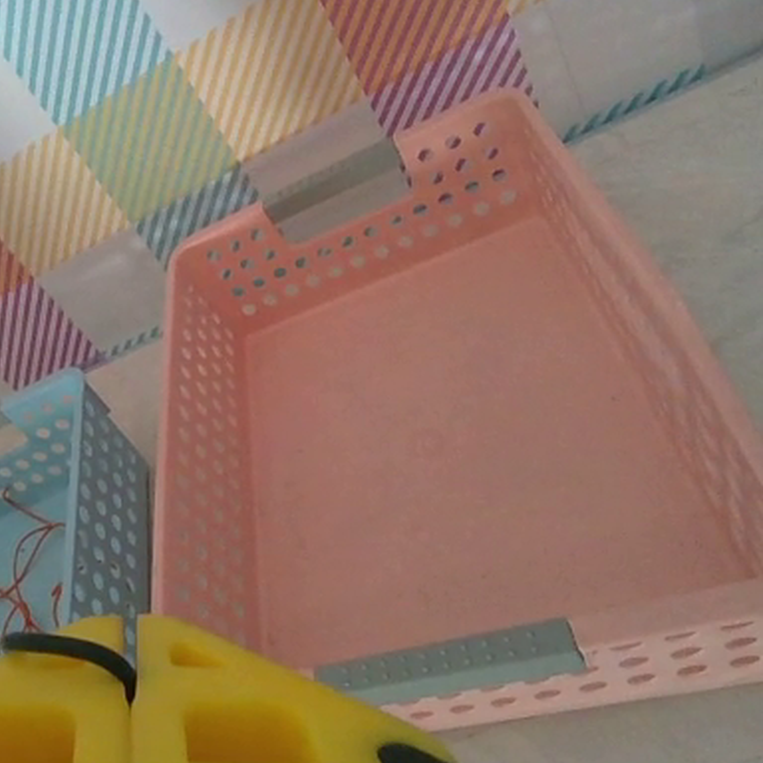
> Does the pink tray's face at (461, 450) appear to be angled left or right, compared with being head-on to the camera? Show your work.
Normal (right, down, forward): [-0.35, -0.60, -0.72]
Result: left
